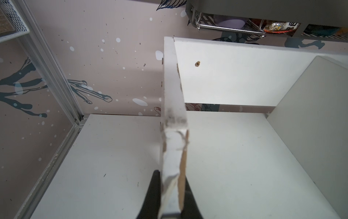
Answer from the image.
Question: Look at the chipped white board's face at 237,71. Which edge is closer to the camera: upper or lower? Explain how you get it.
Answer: Normal (right, down, forward): [0.07, 0.66, -0.75]
Result: the upper edge

